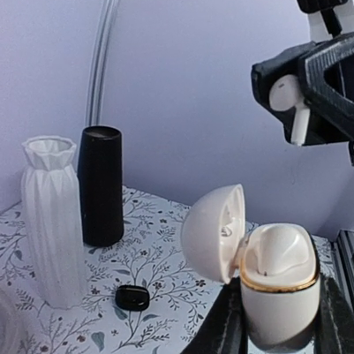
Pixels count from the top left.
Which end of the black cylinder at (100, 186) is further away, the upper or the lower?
Lower.
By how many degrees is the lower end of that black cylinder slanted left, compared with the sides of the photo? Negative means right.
0
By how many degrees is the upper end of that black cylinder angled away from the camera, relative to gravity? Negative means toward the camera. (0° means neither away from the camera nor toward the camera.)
3
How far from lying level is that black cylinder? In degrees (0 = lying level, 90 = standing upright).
87°.
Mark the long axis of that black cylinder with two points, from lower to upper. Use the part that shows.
(102, 246) and (102, 127)
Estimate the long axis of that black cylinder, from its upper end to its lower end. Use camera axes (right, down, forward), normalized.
x=-0.10, y=0.93, z=0.36
